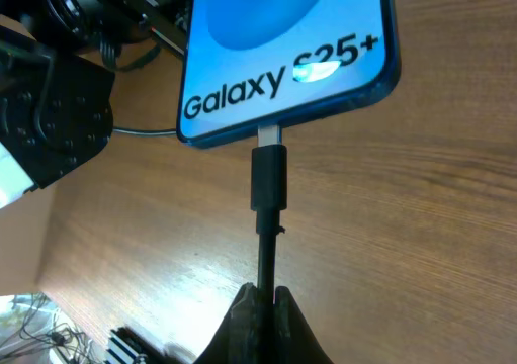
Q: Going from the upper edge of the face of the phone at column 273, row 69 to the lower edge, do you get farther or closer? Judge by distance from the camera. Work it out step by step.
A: Normal (right, down, forward): x=-0.56, y=-0.24, z=-0.79
Result: closer
